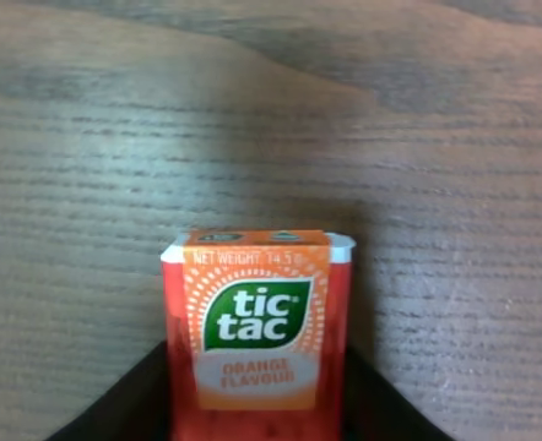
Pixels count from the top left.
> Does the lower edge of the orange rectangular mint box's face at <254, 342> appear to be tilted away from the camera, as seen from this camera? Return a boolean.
true
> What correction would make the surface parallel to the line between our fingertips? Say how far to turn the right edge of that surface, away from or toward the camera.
turn it toward the camera by 4°
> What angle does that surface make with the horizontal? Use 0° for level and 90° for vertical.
1°
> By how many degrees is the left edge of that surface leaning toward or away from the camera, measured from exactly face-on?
toward the camera by 1°
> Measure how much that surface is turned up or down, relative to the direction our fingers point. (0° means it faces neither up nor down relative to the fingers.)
up by 19°
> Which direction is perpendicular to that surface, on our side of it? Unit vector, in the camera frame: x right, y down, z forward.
(0.06, 0.14, -0.99)
